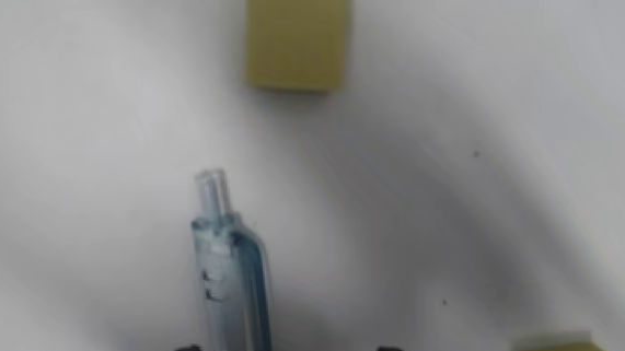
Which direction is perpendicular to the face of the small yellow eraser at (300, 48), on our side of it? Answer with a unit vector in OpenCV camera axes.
[0.04, 0.17, -0.98]
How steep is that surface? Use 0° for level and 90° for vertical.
3°
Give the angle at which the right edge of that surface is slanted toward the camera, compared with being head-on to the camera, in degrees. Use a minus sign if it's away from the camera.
-1
